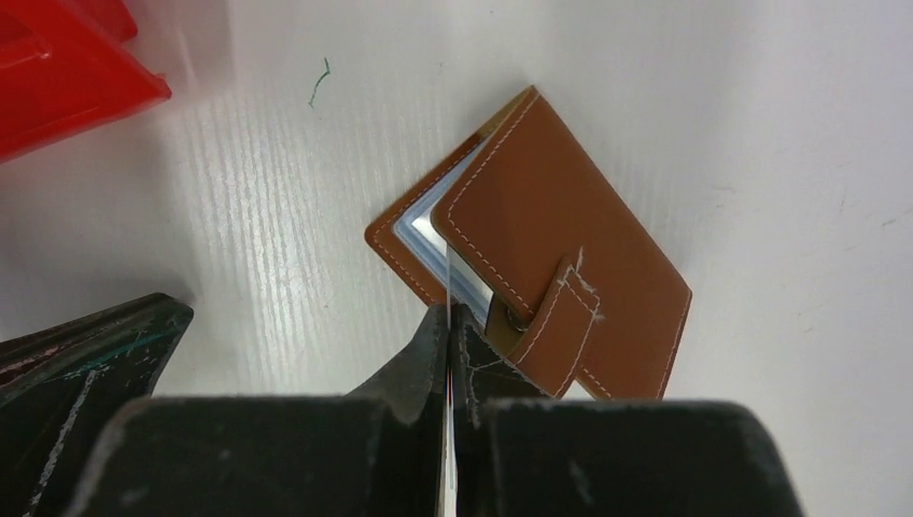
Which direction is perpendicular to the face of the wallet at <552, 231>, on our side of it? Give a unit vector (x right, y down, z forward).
[0.53, -0.17, -0.83]
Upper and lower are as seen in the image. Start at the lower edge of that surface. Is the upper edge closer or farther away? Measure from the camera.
Farther away.
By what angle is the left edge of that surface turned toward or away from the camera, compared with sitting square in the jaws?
Toward the camera by 32°.
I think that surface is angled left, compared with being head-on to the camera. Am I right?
No.
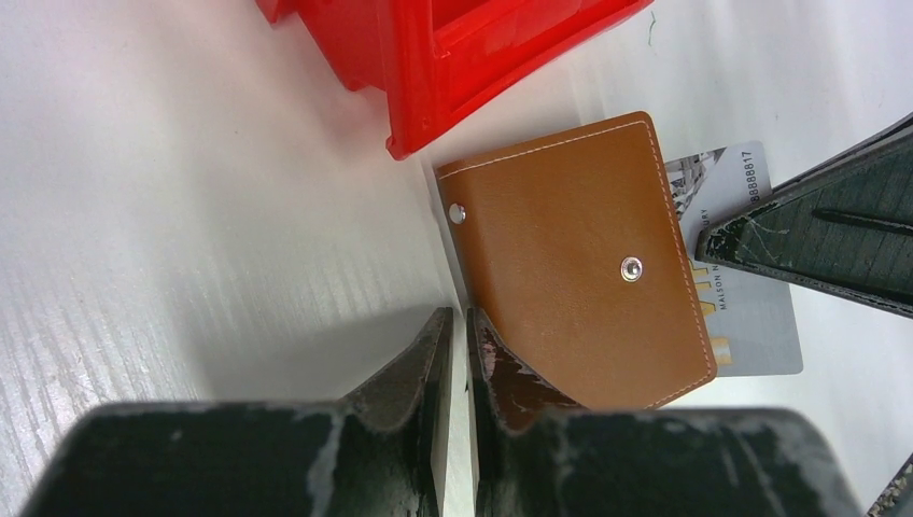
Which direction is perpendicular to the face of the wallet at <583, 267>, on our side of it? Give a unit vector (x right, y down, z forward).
[0.20, -0.02, -0.98]
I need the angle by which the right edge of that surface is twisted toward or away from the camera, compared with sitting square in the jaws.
Away from the camera by 13°.
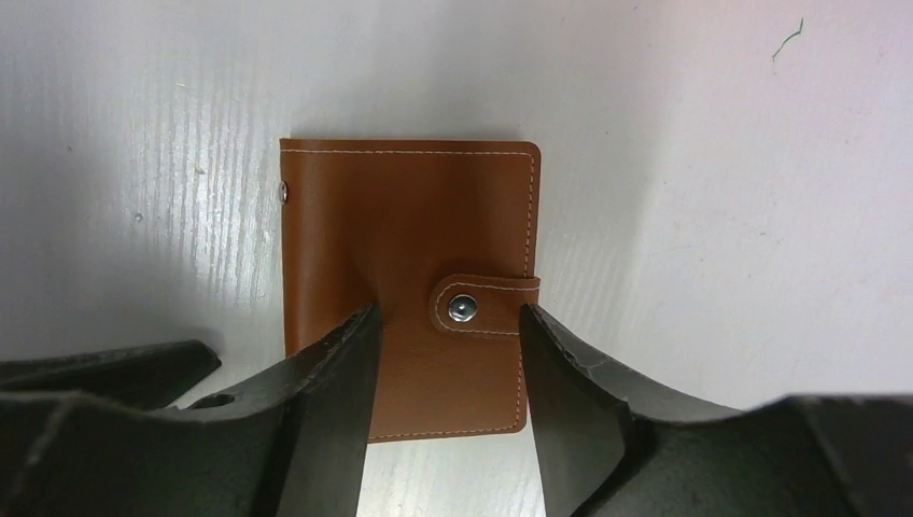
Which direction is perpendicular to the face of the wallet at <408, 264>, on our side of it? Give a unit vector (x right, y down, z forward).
[0.15, 0.19, -0.97]
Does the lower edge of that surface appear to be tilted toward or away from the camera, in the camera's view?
Away from the camera.
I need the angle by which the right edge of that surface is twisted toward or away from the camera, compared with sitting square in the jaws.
Away from the camera by 8°.
